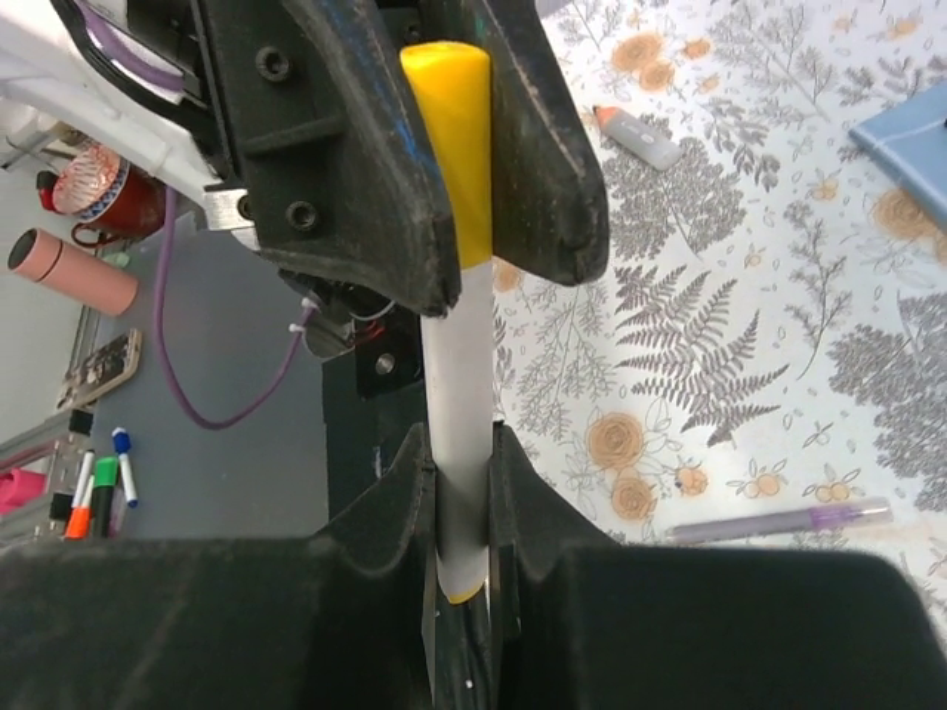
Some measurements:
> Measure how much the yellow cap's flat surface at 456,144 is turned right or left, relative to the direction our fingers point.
right by 11 degrees
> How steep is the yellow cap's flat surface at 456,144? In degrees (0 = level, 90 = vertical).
70 degrees
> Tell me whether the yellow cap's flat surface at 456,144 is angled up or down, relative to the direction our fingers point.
up
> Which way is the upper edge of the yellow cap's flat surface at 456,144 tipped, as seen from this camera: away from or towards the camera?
towards the camera
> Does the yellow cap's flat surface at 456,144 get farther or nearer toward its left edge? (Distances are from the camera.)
nearer
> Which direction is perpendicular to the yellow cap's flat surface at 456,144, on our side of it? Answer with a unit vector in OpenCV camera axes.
[0.18, 0.57, -0.80]
